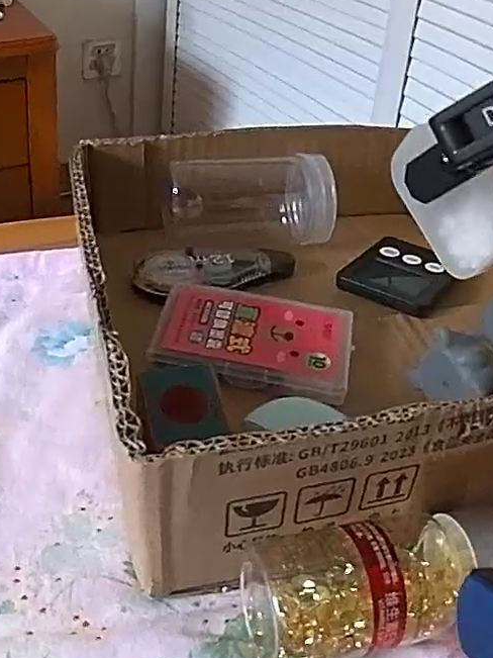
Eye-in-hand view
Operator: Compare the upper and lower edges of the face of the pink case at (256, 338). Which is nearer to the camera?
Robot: Lower
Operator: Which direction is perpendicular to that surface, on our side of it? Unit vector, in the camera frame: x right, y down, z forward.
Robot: [0.11, -0.74, -0.66]
